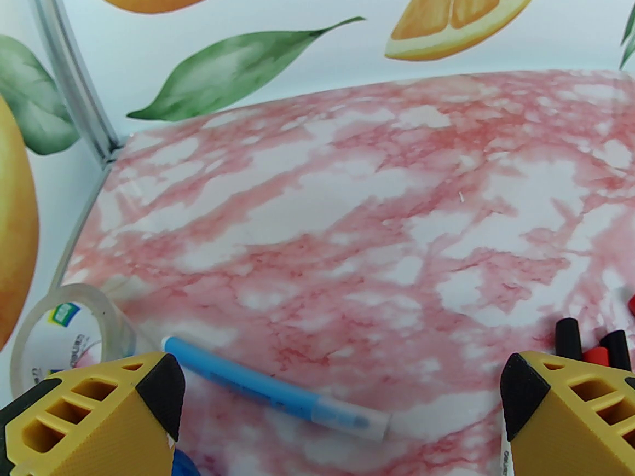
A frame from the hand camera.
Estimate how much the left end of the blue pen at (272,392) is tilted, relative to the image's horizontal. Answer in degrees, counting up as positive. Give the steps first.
Ends: left (163,340); right (387,430)
Result: 22
